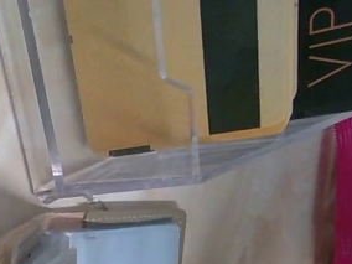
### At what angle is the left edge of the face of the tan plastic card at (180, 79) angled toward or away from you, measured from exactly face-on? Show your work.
Normal (right, down, forward): (-0.22, 0.17, -0.96)
Result: 12° away from me

